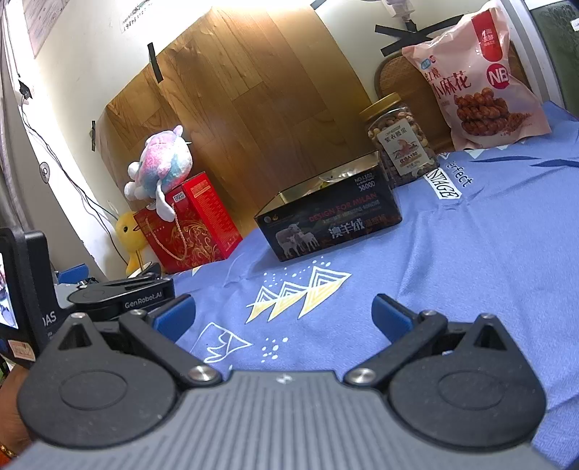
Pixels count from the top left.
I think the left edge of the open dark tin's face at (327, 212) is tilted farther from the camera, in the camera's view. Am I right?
Yep
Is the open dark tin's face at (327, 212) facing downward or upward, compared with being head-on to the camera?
Downward
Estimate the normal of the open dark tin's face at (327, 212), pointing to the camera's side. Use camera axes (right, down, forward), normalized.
(-0.30, 0.46, -0.84)
